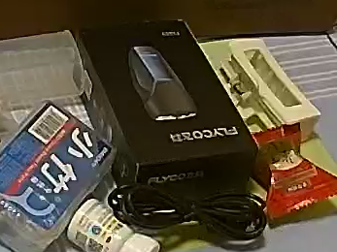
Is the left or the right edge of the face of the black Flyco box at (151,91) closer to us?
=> the left edge
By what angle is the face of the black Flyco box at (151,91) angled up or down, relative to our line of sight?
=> 48 degrees up
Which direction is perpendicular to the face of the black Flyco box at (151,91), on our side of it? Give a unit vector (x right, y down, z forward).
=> x=0.18, y=-0.70, z=-0.69
